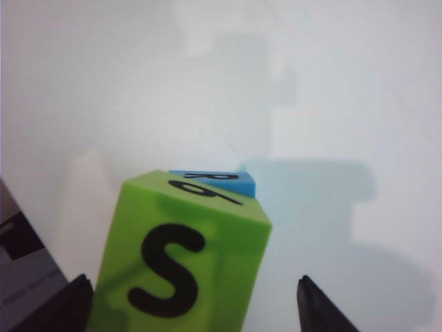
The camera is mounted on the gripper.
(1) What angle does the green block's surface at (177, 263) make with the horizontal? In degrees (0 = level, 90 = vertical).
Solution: 4°
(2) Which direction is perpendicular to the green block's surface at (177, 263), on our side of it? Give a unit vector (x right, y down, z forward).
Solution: [0.01, 0.05, -1.00]
